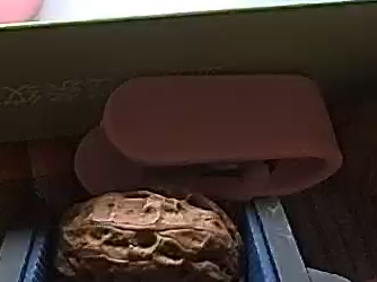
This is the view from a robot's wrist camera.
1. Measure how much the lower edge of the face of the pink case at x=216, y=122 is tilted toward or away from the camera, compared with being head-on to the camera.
Toward the camera by 33 degrees
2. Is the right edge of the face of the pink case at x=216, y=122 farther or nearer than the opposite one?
Farther
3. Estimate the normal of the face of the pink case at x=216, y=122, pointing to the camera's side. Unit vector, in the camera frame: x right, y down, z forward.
x=0.30, y=-0.49, z=-0.82
